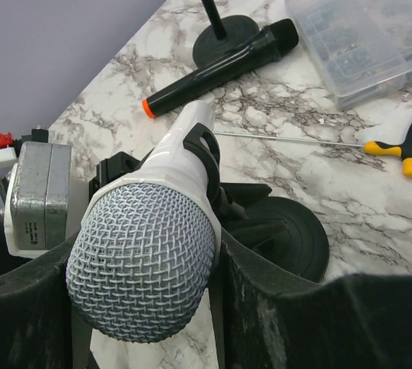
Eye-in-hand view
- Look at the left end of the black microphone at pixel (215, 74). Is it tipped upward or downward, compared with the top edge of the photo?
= down
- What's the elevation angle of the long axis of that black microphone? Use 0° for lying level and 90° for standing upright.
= 3 degrees
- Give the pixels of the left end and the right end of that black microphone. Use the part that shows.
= (145, 111) and (296, 31)
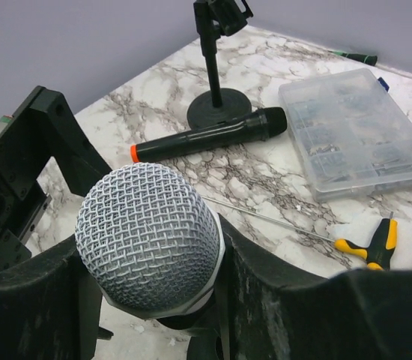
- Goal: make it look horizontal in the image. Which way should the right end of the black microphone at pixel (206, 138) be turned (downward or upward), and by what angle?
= turn it down by 14 degrees
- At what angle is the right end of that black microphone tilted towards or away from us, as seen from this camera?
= towards by 4 degrees
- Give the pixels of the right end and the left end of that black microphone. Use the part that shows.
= (286, 118) and (132, 157)
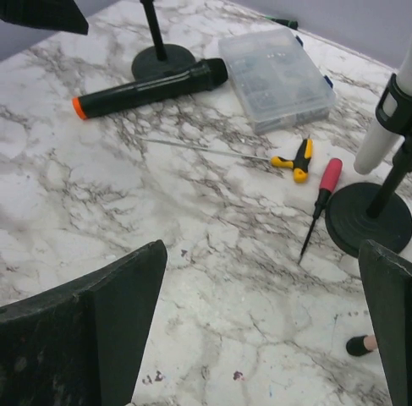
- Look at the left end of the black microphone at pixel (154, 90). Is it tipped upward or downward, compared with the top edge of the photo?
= down
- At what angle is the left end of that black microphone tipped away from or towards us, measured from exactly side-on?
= away by 2 degrees
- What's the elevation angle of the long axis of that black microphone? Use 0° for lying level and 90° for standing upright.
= 3 degrees
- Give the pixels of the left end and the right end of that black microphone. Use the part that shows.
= (75, 111) and (226, 70)
